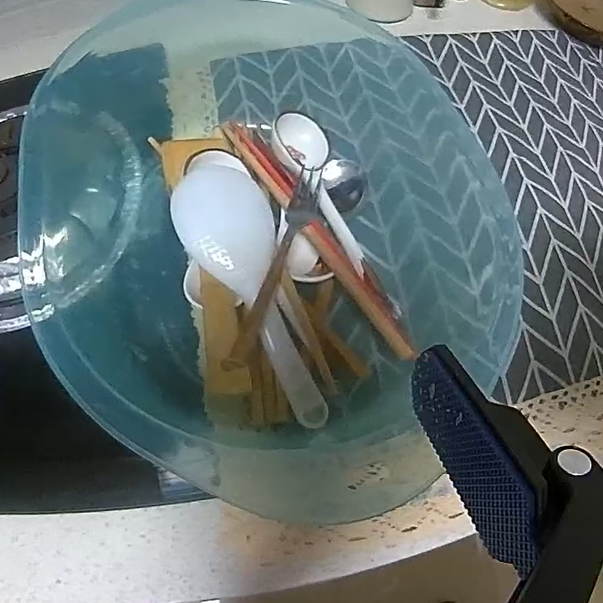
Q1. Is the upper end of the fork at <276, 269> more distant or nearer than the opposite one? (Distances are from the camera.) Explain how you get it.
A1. Ends: upper <317, 166>; lower <231, 370>
Axis, lower to upper (right, down, forward): x=0.28, y=-0.77, z=0.57
Result: more distant

